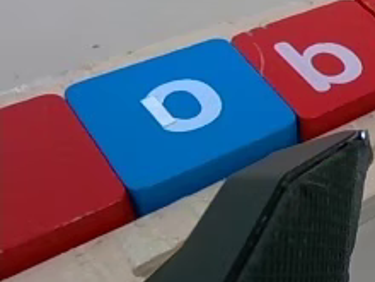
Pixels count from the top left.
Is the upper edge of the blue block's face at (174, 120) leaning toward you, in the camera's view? no
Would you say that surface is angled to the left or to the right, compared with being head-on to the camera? left
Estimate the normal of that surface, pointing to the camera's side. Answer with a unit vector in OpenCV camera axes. [-0.14, -0.68, -0.72]
